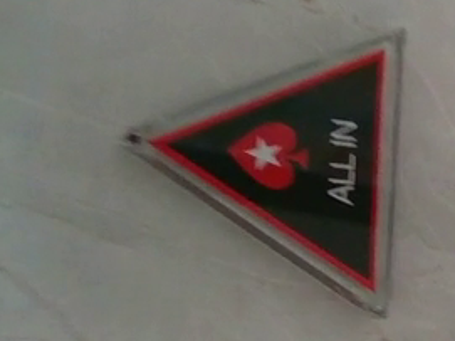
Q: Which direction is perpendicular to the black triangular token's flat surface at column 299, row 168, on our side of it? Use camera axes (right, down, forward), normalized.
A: x=0.08, y=-0.19, z=-0.98
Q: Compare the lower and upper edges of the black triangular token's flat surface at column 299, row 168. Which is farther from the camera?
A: The upper edge
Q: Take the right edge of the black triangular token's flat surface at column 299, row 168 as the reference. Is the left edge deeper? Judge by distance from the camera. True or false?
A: False
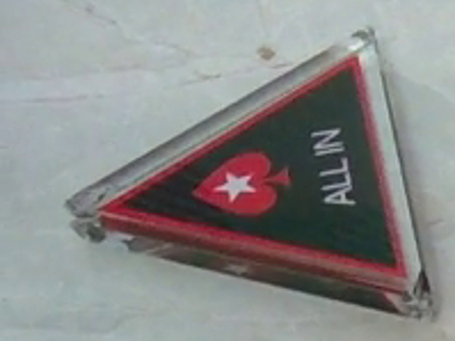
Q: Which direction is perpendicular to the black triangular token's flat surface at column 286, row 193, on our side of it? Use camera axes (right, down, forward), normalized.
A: x=-0.32, y=-0.67, z=-0.66
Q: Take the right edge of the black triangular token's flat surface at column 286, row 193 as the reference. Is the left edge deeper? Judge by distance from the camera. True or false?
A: True
